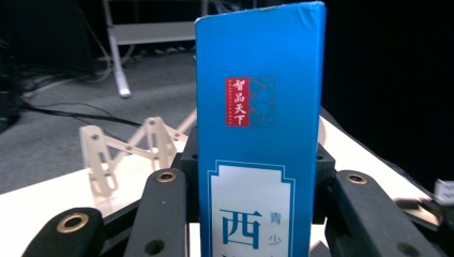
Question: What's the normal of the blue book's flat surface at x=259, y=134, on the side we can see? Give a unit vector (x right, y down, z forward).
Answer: (-0.24, 0.18, -0.95)

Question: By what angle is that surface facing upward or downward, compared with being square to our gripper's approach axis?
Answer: up by 8 degrees

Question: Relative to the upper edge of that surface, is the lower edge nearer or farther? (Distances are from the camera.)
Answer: farther

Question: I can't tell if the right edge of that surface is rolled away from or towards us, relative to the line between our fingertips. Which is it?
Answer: towards

